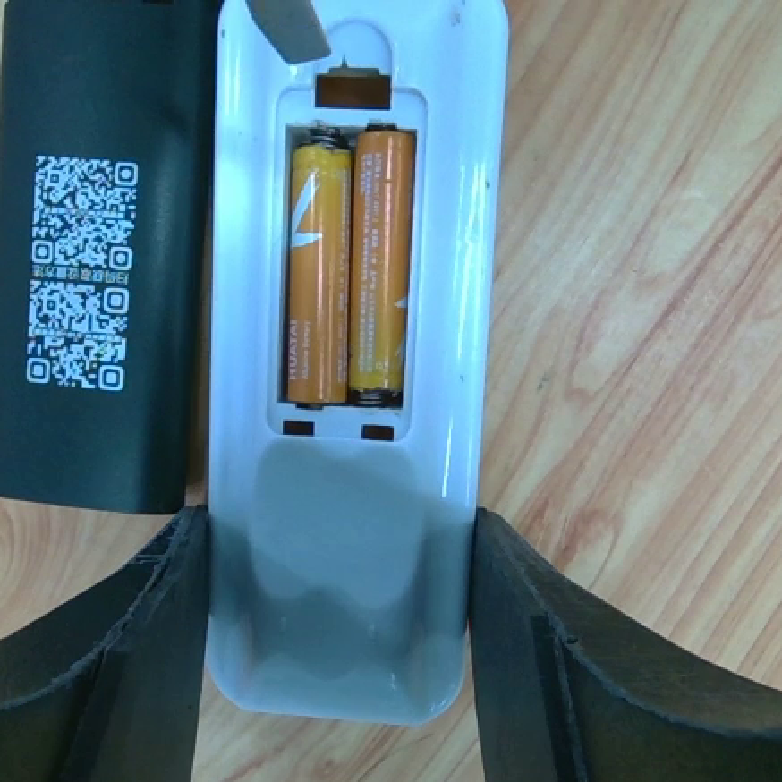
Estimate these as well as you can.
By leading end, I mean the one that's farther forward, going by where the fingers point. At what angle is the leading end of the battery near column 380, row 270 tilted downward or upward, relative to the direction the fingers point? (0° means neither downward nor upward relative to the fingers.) 47 degrees up
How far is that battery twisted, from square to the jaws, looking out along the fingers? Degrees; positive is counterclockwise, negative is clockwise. -3
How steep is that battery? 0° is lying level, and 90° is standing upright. 2 degrees
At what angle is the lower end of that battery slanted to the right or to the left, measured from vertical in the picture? 3 degrees left
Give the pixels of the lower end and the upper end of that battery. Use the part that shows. column 373, row 406 and column 388, row 126
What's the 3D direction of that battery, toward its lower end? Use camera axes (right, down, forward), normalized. x=-0.06, y=0.99, z=0.08
